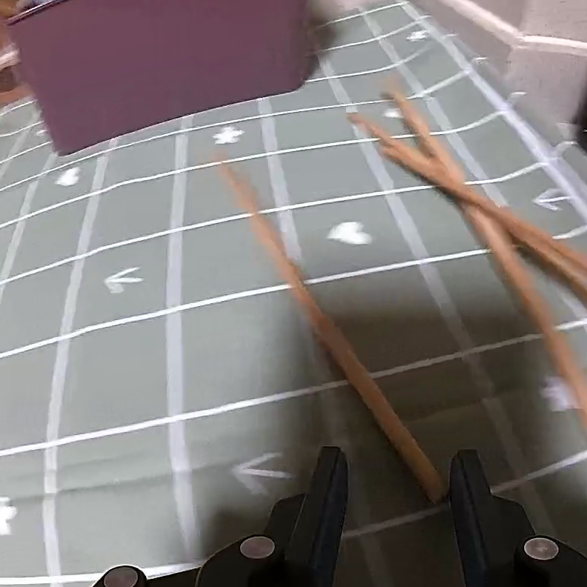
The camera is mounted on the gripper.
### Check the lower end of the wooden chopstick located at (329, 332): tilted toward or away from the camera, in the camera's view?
Toward the camera

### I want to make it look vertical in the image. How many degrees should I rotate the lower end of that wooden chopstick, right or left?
Turn it left by 33°

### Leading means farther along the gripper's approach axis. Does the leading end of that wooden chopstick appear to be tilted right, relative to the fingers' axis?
No

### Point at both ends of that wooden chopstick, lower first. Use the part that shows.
(442, 498) and (222, 162)

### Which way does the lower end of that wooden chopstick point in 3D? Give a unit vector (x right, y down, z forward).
x=0.41, y=0.66, z=-0.63

